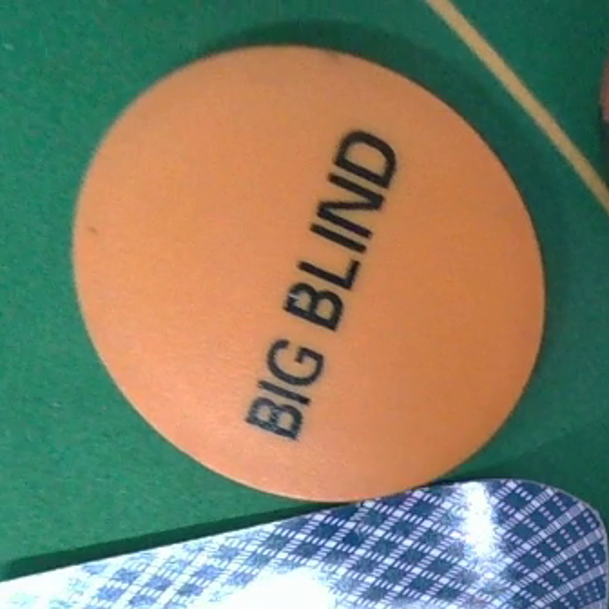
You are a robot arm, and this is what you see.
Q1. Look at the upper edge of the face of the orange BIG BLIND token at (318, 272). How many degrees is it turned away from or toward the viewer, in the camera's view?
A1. 10 degrees toward

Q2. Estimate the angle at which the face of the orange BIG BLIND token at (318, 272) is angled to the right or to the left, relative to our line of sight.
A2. 14 degrees left

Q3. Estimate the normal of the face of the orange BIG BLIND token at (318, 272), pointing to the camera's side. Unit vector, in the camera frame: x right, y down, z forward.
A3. x=-0.25, y=0.21, z=-0.95

